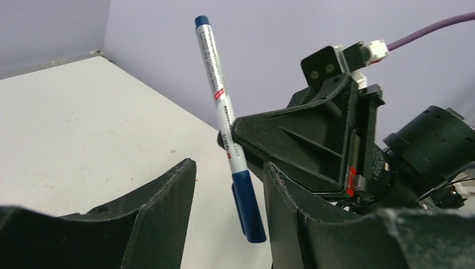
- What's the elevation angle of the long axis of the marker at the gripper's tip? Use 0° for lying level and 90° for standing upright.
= 32°
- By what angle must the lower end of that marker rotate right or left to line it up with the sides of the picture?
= turn it left by 14°
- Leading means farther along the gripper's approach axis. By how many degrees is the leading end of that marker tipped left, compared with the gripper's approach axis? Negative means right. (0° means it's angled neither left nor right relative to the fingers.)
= 17
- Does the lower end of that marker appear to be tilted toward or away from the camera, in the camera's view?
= toward
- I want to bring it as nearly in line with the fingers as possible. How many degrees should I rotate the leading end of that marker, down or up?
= turn it down by 34°
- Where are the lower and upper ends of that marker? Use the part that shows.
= 256,243 and 201,15
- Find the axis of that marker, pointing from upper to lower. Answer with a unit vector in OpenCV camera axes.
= (0.24, 0.97, -0.10)
